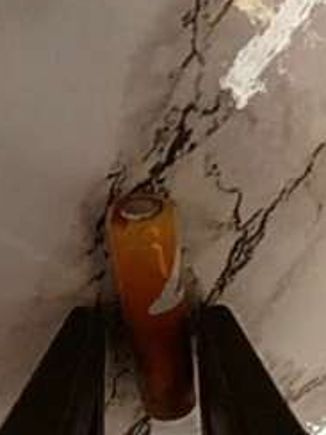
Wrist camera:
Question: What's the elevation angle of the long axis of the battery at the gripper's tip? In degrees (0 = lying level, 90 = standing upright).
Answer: 1 degree.

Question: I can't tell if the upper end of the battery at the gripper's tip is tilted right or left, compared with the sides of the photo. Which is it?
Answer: Left.

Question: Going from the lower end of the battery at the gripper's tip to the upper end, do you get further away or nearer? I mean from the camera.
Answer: Nearer.

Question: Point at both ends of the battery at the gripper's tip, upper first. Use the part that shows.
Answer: (137, 192) and (173, 419)

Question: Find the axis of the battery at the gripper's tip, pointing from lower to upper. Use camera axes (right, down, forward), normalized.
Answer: x=-0.11, y=-0.85, z=-0.52

